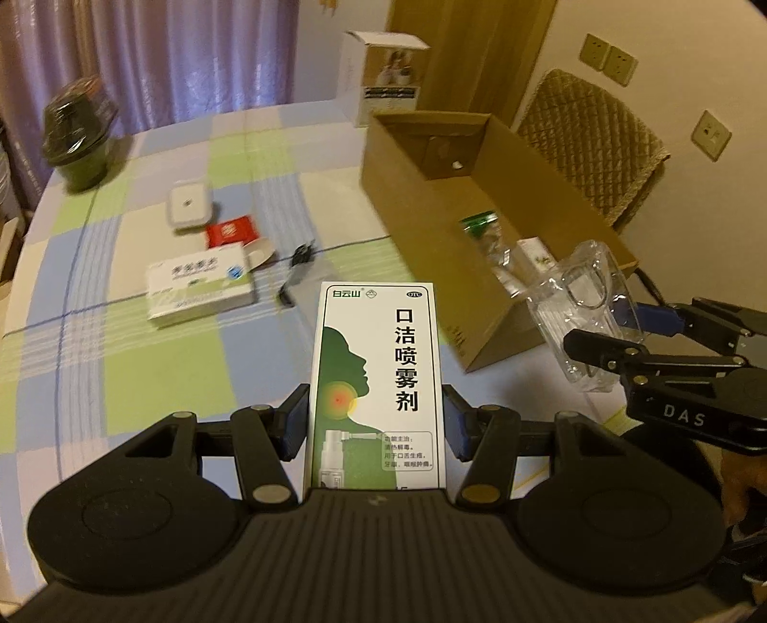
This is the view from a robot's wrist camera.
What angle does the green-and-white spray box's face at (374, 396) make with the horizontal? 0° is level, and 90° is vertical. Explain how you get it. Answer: Normal (right, down, forward): [0.02, -0.51, -0.86]
Up: [0.16, -0.56, -0.81]
Result: 9°
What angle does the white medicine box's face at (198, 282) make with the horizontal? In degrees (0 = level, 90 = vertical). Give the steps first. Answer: Normal (right, down, forward): [0.24, -0.46, -0.86]
Up: [0.16, -0.56, -0.81]
Result: 8°
